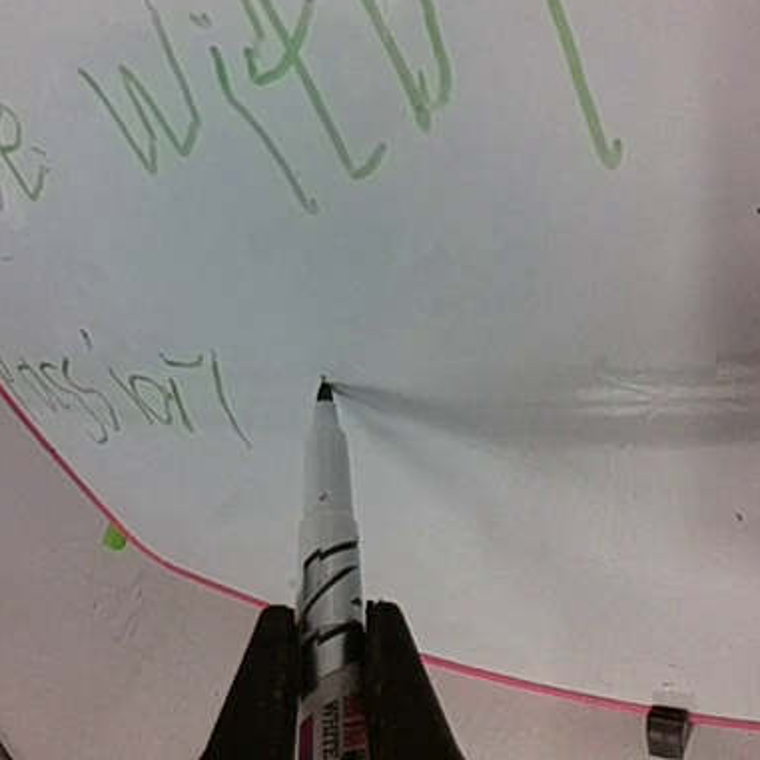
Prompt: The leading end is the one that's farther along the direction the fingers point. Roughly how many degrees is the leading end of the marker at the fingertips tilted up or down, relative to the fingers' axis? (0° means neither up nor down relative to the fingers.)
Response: Down by 4 degrees

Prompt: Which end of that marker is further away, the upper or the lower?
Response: The upper end

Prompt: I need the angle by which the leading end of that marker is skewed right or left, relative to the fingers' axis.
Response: Left by 1 degree

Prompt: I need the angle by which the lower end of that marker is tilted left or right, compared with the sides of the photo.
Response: Right by 1 degree

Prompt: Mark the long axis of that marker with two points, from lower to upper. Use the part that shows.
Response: (332,759) and (326,381)

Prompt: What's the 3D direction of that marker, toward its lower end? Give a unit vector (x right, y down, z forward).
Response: x=0.08, y=0.51, z=-0.86

